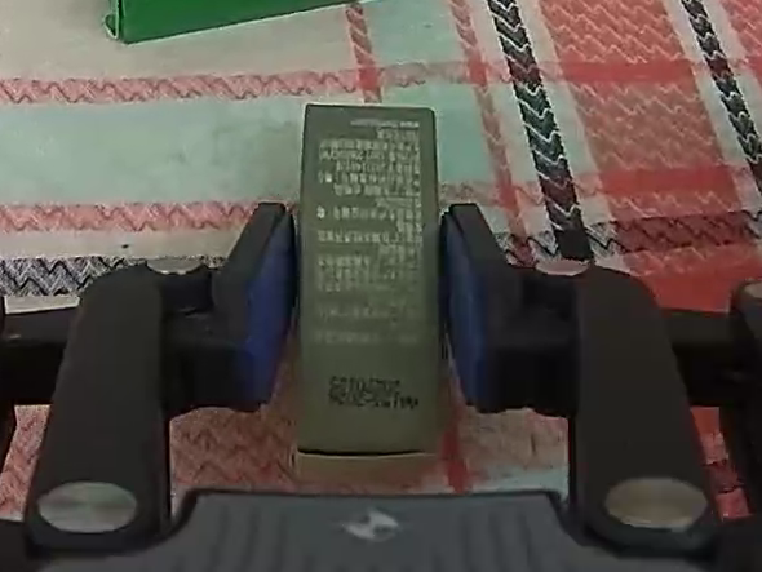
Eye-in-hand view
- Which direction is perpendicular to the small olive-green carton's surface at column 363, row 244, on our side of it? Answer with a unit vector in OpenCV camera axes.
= x=0.07, y=-0.40, z=-0.91
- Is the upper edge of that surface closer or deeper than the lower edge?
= deeper
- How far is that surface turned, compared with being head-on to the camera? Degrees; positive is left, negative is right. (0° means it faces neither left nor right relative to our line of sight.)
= -3
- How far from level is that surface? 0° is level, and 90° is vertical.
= 9 deg
